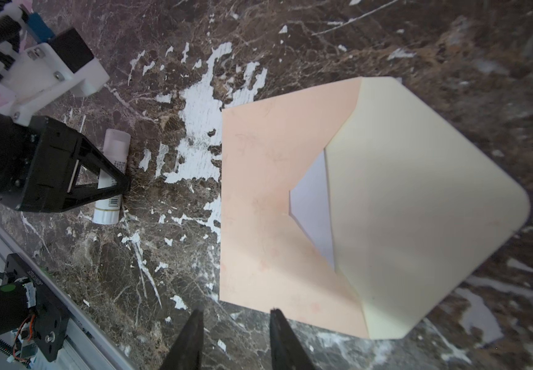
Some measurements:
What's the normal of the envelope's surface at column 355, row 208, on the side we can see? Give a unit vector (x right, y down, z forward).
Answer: (-0.31, -0.06, -0.95)
